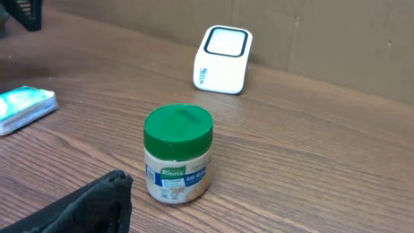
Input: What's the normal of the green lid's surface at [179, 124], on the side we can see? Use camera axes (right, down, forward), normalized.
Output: (-0.03, -0.77, -0.64)
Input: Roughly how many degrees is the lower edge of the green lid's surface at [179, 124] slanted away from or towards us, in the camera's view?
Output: Towards by 49 degrees
